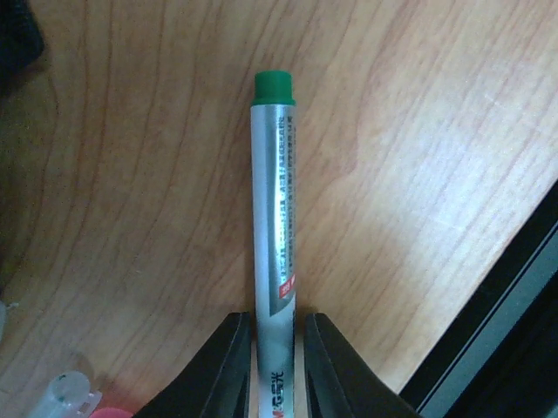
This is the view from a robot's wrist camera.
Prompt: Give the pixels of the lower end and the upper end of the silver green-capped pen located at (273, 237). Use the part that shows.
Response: (275, 417) and (272, 70)

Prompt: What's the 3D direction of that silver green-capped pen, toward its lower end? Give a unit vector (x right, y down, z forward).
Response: x=0.00, y=0.98, z=0.19

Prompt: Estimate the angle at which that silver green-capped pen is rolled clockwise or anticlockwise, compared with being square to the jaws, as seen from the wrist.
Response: 0°

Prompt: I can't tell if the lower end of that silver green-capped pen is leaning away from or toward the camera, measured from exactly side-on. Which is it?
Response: away

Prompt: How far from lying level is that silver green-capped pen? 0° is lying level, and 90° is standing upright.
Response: 1°

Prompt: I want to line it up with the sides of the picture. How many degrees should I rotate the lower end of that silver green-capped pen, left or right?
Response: 0°

